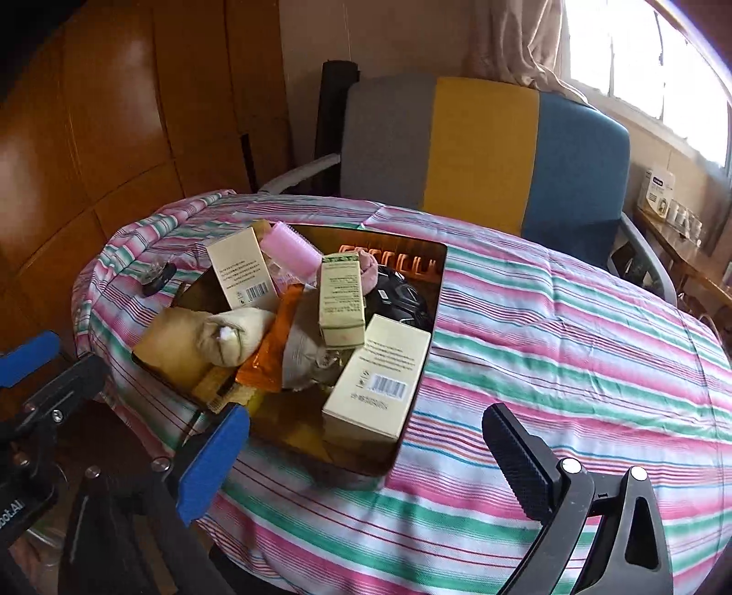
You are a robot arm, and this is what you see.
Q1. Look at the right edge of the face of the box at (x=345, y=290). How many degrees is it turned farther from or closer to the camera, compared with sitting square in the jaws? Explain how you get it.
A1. Normal (right, down, forward): (0.01, -0.68, -0.73)
Line between the fingertips: (1.00, 0.00, 0.01)
Result: 0°.

